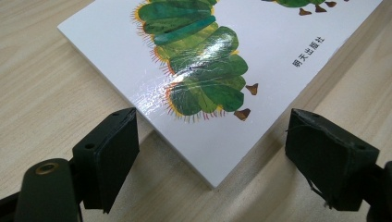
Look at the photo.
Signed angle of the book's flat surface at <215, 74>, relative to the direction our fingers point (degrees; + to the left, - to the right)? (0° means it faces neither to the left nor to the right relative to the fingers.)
-1
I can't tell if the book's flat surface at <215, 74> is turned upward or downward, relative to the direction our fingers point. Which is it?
Up
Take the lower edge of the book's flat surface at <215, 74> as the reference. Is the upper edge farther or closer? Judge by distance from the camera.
Farther
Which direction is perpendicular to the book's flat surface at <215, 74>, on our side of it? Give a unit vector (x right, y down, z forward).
x=0.01, y=-0.36, z=-0.93
